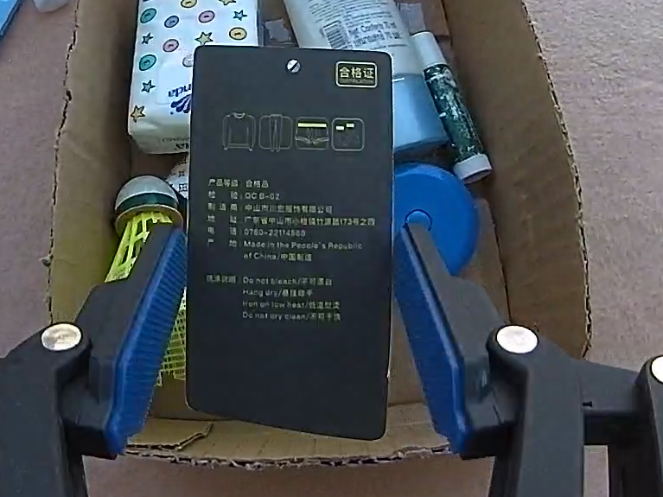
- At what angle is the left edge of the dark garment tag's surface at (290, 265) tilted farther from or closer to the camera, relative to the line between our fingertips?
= Closer by 3 degrees.
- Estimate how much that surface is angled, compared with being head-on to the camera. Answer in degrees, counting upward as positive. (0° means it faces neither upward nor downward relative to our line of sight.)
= 9
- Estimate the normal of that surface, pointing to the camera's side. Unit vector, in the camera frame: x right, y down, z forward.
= x=0.14, y=-0.19, z=-0.97
